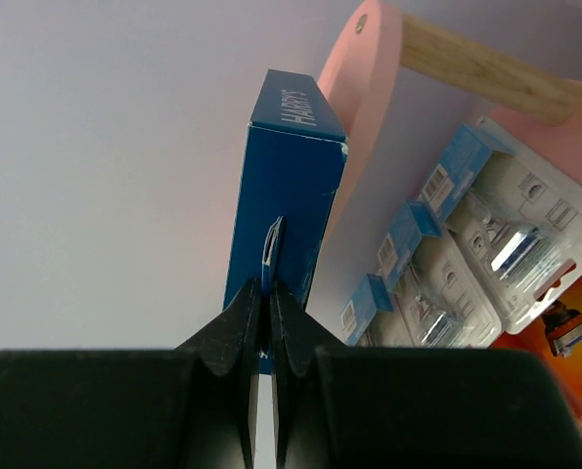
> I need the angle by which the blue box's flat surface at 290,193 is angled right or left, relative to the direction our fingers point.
3° left
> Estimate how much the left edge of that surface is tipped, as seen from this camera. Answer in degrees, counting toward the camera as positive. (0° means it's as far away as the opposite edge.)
1
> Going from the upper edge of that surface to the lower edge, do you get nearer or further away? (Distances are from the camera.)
further away
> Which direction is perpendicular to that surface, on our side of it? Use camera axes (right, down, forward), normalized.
(0.01, 0.49, -0.87)
